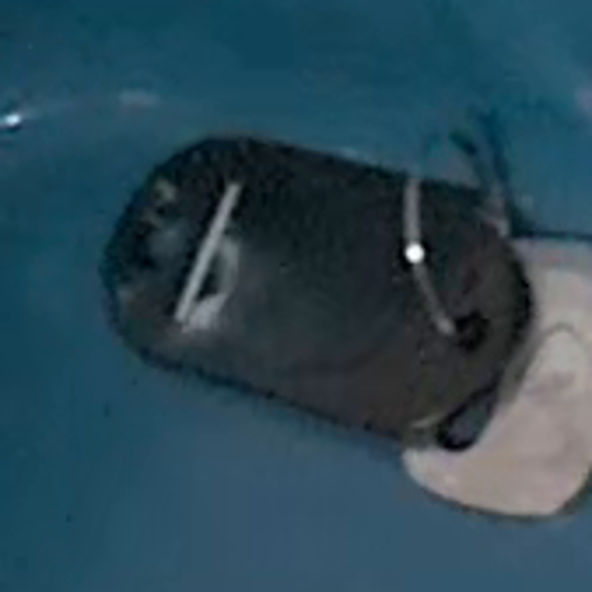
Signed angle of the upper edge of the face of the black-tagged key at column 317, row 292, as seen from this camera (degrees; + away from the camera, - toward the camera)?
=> 26
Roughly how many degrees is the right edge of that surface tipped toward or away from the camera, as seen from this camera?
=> toward the camera by 29°
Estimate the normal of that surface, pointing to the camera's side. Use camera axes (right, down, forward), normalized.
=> [-0.46, -0.40, -0.80]
